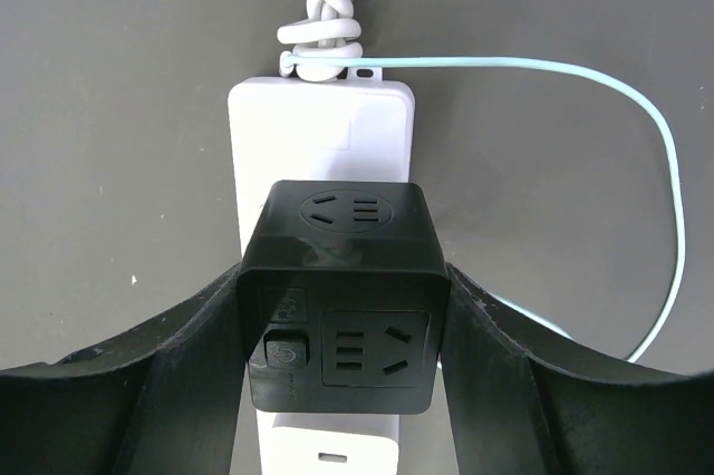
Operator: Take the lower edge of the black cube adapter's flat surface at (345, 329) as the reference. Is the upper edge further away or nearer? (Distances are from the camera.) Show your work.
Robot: Normal (right, down, forward): x=0.01, y=0.46, z=-0.89
Result: nearer
